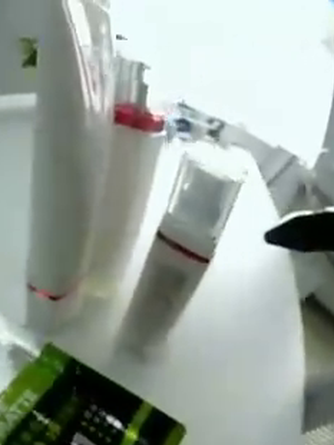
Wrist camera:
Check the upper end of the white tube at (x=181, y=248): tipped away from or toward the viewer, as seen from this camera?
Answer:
Toward the viewer
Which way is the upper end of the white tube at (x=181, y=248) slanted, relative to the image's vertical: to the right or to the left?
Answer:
To the right
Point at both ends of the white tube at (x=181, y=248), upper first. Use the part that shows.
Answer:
(x=215, y=143) and (x=134, y=350)
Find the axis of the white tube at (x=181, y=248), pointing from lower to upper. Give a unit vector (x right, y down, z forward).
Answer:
x=0.34, y=-0.88, z=-0.32
